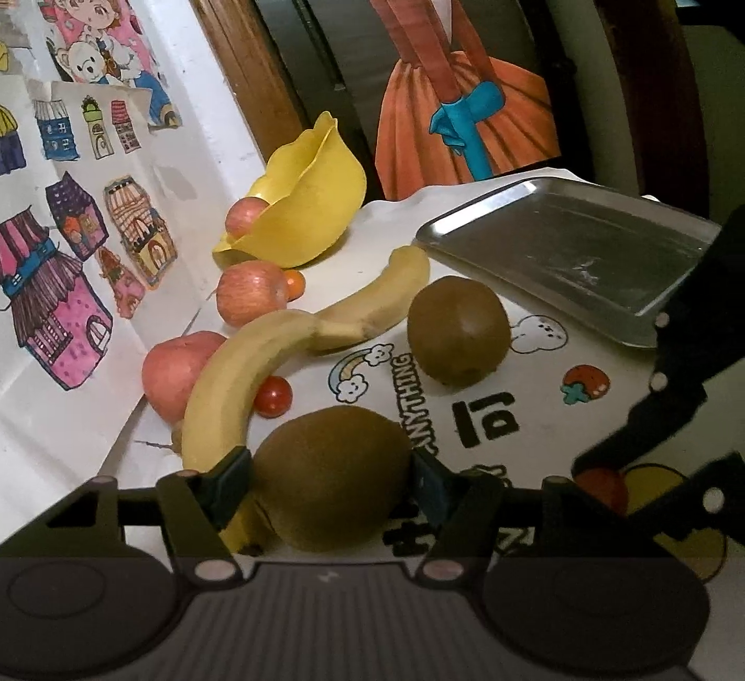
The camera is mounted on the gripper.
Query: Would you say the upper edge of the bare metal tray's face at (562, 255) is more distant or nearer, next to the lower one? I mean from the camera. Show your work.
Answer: Normal (right, down, forward): x=-0.32, y=-0.78, z=-0.54
Result: more distant
